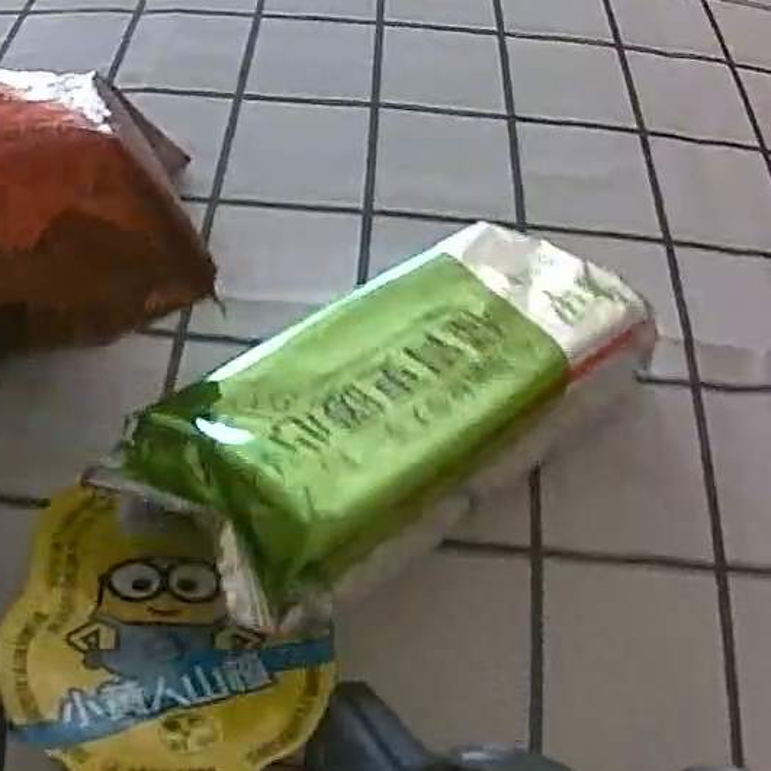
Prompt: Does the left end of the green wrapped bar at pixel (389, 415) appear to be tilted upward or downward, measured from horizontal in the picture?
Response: down

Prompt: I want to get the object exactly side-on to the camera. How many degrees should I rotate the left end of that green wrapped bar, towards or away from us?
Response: turn it 40° away from us

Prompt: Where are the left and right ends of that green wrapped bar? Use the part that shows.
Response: (150, 562) and (625, 266)

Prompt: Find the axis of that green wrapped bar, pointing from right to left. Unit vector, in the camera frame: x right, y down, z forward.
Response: x=-0.68, y=0.41, z=-0.61

